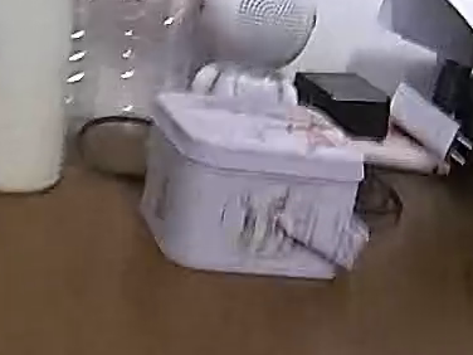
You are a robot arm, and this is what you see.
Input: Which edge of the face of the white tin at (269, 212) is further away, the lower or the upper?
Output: lower
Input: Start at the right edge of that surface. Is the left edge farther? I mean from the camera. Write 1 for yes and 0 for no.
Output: 0
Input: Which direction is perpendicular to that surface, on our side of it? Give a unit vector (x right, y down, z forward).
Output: (0.32, 0.32, -0.89)
